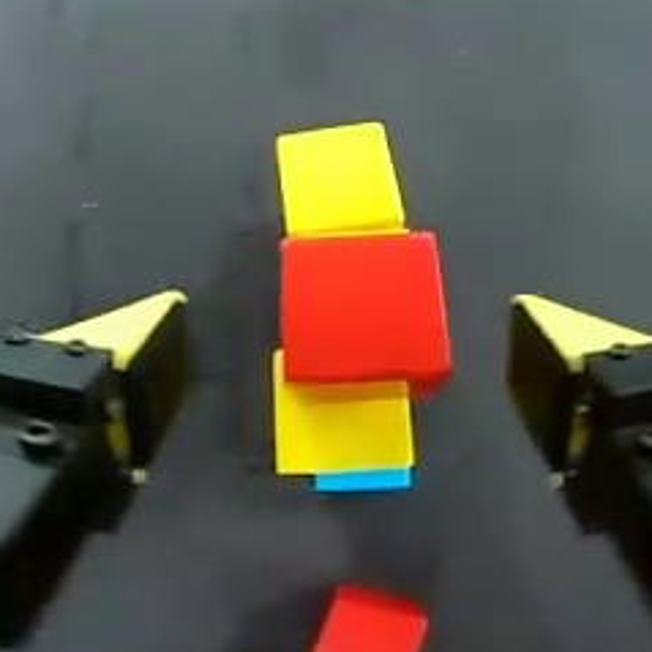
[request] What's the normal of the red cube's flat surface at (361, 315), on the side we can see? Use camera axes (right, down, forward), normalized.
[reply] (-0.03, -0.20, -0.98)
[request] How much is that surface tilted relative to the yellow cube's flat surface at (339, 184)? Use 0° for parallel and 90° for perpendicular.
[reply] 1°
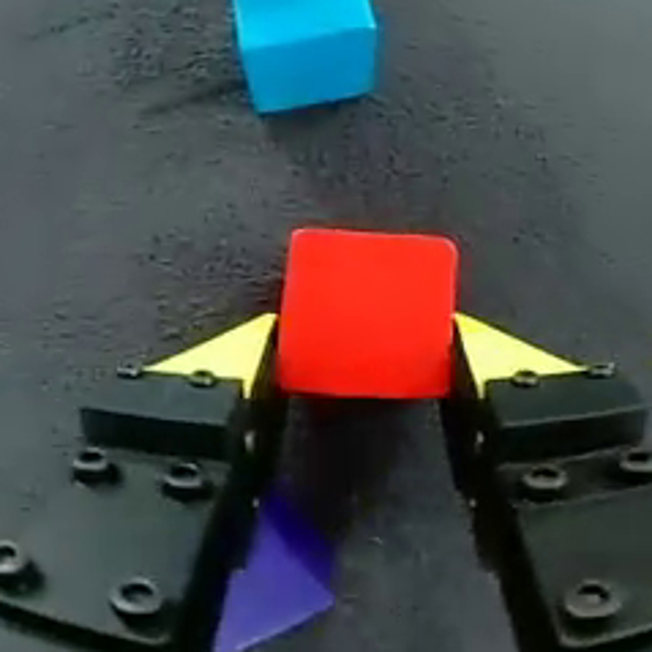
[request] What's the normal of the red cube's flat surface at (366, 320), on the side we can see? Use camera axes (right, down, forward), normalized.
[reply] (-0.02, -0.11, -0.99)
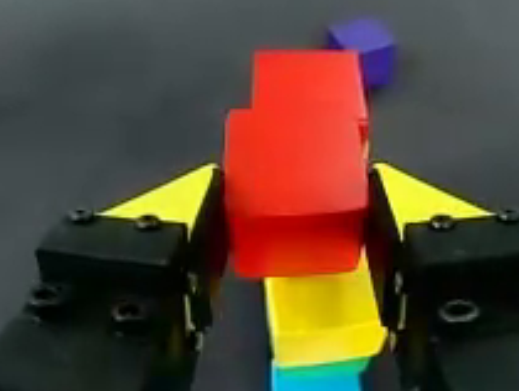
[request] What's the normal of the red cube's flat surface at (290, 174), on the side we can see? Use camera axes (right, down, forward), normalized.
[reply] (-0.11, -0.64, -0.76)
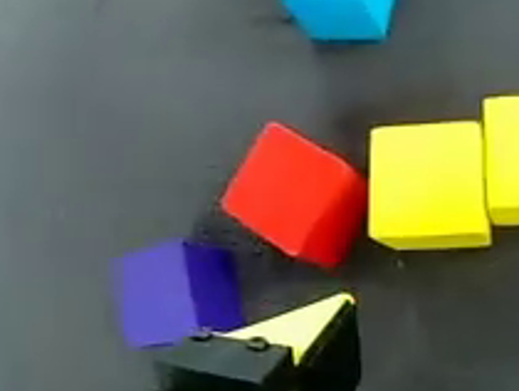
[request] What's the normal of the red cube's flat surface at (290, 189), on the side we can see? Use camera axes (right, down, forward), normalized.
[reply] (-0.45, -0.22, -0.86)
